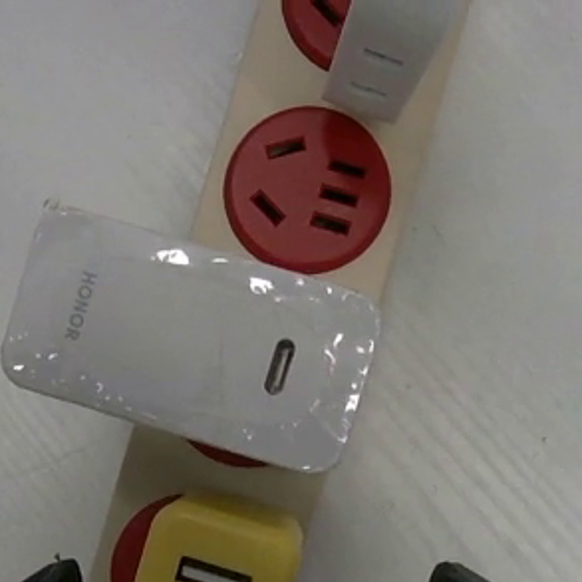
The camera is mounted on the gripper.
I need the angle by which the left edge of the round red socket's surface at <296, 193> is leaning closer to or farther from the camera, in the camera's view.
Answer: 1° farther.
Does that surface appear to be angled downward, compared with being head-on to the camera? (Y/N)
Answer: N
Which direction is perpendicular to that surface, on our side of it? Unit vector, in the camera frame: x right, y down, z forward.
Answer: (-0.02, -0.21, -0.98)
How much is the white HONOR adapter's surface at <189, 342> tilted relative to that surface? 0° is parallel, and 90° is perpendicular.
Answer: 3°.
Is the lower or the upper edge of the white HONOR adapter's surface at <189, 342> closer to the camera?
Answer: Lower.
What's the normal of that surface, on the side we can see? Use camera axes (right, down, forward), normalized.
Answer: (0.02, -0.21, -0.98)
